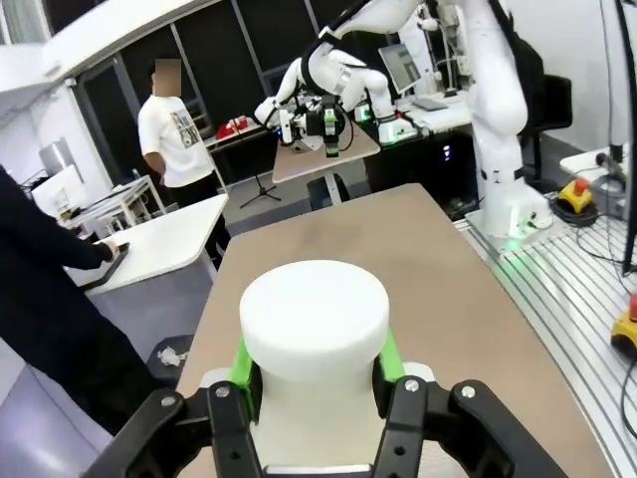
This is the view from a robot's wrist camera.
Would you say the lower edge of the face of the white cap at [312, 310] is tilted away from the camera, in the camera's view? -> no
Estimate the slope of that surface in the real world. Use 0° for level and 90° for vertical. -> 13°
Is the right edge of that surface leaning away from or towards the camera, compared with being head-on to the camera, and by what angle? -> 7° towards
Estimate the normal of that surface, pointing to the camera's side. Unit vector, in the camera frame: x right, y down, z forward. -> [-0.07, -0.86, -0.50]
